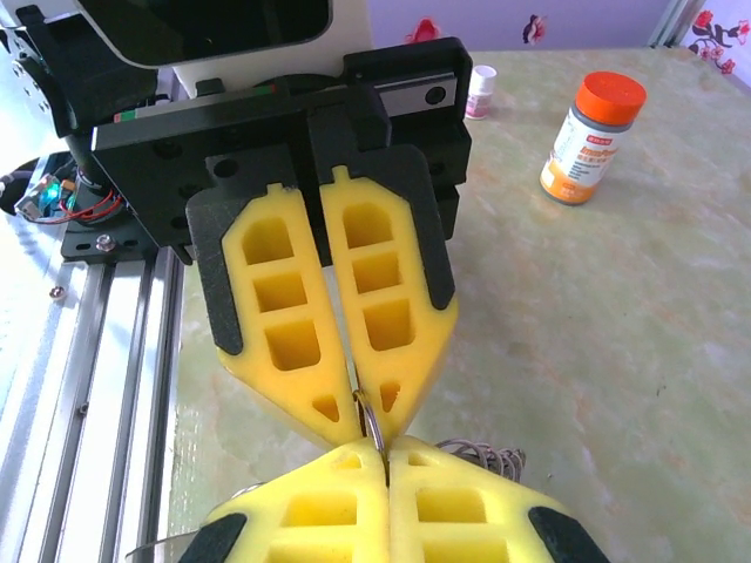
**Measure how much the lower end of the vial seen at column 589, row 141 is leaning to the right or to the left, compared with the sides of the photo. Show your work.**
Ends: lower column 559, row 201; upper column 621, row 75
Result: 26 degrees to the left.

